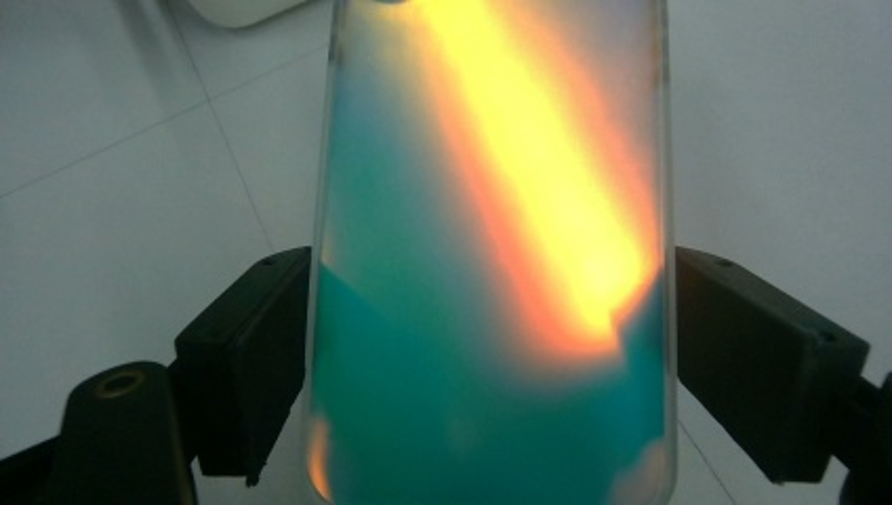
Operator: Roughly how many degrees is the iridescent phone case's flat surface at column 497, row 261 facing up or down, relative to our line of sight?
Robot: Up by 6 deg
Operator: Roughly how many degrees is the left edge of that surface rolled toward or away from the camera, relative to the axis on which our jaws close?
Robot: Away by 1 deg
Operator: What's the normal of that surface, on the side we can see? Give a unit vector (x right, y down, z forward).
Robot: [0.00, -0.12, -0.99]
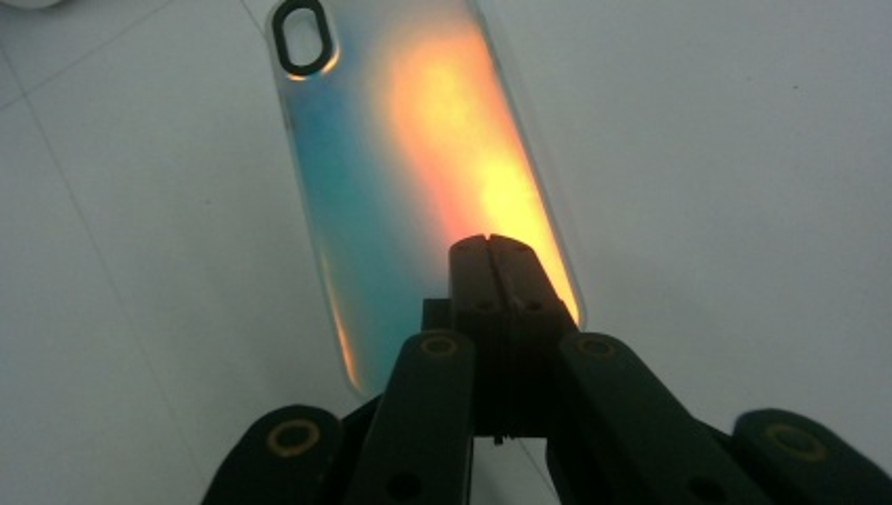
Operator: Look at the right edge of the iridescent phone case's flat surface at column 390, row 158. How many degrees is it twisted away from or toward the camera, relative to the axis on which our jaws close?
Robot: Toward by 7 deg
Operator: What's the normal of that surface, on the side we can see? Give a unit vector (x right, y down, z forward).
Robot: [-0.11, -0.18, -0.98]
